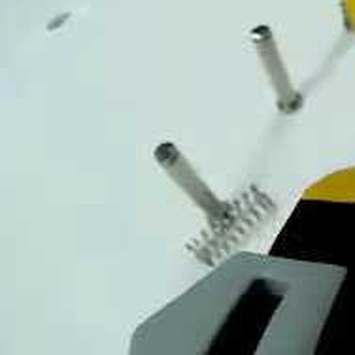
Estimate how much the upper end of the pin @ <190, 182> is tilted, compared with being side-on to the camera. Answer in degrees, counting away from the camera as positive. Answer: -47
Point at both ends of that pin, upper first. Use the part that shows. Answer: <159, 144> and <222, 218>
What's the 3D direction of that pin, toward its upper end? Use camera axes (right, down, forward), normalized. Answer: x=-0.46, y=-0.54, z=-0.70
